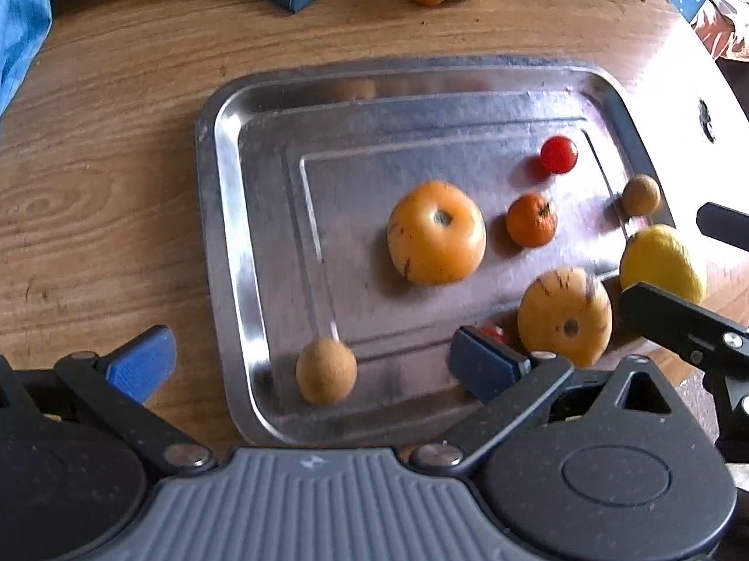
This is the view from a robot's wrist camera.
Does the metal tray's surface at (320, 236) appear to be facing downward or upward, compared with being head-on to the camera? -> Up.
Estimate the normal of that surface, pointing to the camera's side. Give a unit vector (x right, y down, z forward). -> x=0.19, y=-0.21, z=-0.96
